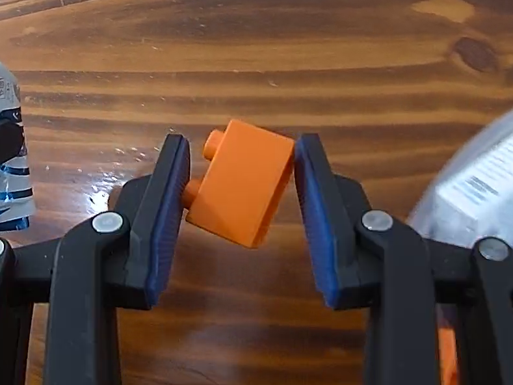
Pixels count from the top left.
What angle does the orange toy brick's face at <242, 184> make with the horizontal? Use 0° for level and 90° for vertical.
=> 16°
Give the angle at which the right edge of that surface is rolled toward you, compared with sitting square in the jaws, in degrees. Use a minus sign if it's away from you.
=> 2
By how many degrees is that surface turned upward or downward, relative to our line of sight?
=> 5° upward
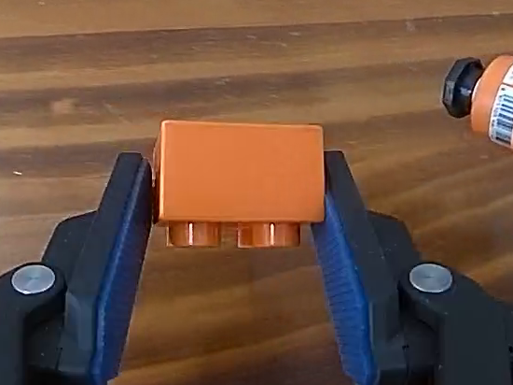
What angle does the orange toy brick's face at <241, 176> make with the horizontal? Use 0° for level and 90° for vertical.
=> 8°
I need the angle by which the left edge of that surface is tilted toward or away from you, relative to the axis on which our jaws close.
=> 8° toward me
